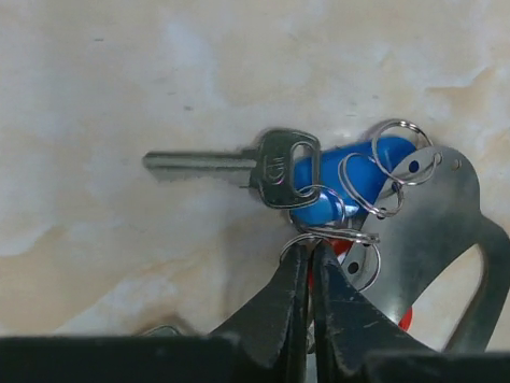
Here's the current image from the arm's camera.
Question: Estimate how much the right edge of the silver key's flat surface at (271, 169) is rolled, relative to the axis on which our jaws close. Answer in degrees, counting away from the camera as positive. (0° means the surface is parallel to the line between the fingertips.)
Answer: 12

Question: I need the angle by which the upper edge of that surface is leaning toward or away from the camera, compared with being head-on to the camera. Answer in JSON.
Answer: {"direction": "toward", "degrees": 2}

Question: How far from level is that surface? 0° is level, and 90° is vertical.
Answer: 9°.

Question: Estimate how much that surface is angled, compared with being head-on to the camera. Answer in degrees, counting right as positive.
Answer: 8

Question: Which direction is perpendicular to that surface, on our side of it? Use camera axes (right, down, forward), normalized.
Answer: (0.10, 0.07, -0.99)

